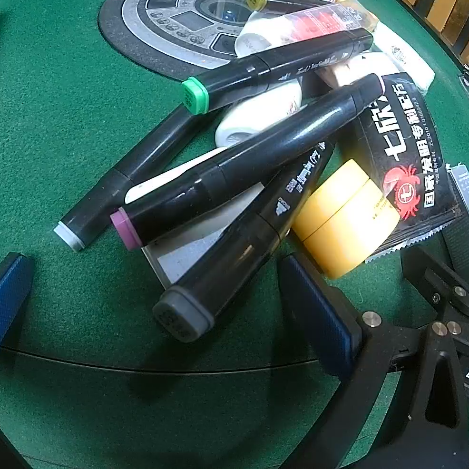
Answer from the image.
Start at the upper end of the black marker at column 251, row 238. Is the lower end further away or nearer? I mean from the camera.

Nearer

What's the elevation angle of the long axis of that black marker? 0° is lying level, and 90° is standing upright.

8°

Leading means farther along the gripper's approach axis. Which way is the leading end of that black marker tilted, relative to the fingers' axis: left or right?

Right

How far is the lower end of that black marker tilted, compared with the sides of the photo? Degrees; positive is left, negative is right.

39

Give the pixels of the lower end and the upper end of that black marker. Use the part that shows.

column 167, row 329 and column 324, row 138

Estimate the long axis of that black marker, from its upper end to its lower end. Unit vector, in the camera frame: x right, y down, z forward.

x=-0.56, y=0.63, z=-0.54

